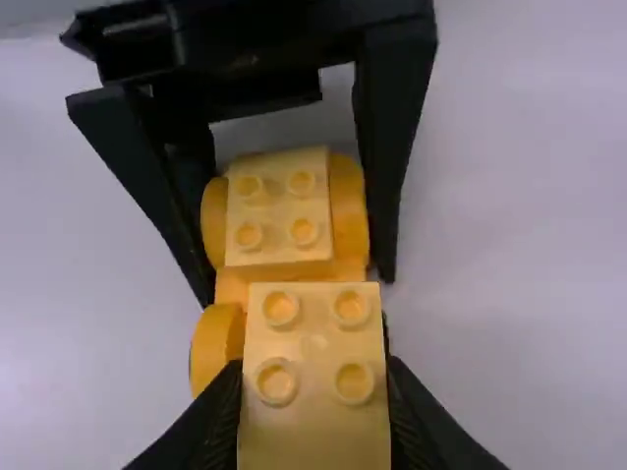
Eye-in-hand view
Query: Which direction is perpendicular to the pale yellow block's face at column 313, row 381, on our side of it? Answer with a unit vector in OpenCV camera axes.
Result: x=-0.06, y=-0.43, z=-0.90
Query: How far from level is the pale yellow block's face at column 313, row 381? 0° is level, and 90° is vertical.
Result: 5 deg
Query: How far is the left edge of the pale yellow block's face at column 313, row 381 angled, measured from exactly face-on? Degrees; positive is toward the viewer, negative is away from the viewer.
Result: -3
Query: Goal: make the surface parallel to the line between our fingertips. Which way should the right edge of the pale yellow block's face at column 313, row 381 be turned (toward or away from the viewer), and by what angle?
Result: turn it away from the viewer by 2 deg
